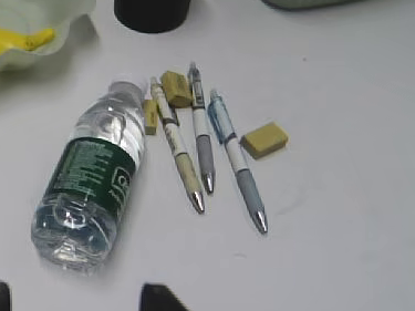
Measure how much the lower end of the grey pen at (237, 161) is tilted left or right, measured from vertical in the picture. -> Right by 21°.
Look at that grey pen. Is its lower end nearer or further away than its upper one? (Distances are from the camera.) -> Nearer.
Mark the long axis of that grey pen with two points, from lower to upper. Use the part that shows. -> (265, 233) and (210, 90)
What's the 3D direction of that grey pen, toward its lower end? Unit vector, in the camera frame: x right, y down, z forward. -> [0.27, 0.78, -0.56]
